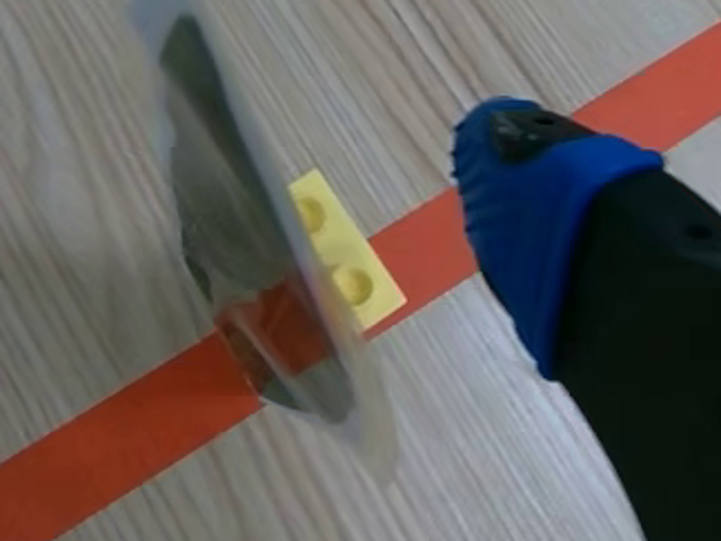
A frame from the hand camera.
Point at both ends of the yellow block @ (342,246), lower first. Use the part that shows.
(385,317) and (300,178)

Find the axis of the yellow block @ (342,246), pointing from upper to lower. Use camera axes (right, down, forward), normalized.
[0.52, 0.85, -0.10]

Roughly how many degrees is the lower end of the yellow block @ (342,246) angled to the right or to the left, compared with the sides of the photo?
to the right by 32 deg

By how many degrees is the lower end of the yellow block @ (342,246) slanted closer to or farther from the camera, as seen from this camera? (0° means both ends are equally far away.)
closer to the camera by 7 deg

